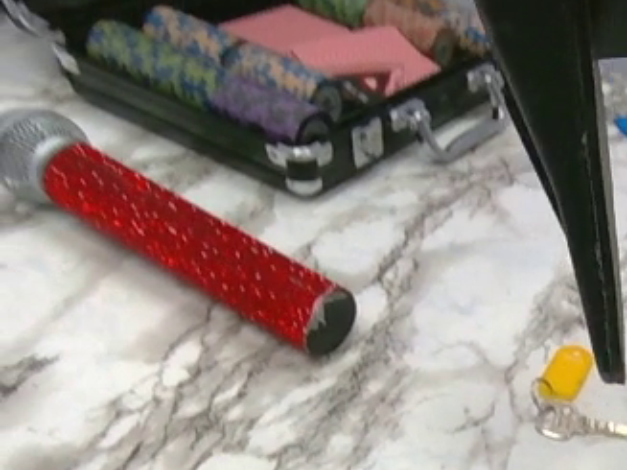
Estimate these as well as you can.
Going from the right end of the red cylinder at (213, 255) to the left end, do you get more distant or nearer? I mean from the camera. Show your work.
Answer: Ends: left (49, 160); right (348, 333)
Axis, right to left (right, down, forward): x=-0.70, y=-0.38, z=0.60
Result: more distant
